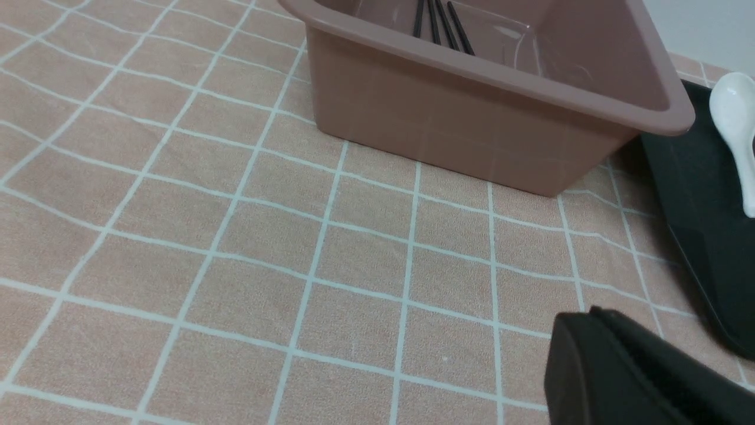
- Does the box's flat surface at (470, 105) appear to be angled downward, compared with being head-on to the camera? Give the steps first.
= Normal (right, down, forward): x=-0.18, y=0.85, z=-0.49
Result: Yep
